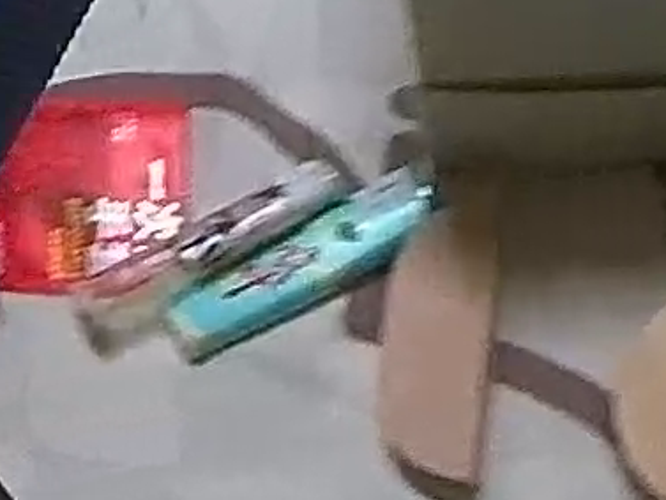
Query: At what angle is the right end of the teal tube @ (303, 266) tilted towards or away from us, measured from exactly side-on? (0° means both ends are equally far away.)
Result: Away by 5 degrees
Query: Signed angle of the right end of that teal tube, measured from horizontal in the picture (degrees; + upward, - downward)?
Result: 31
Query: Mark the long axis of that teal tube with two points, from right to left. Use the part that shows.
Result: (432, 185) and (172, 341)
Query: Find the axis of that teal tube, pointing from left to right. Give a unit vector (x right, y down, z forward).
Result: [0.82, -0.56, 0.11]
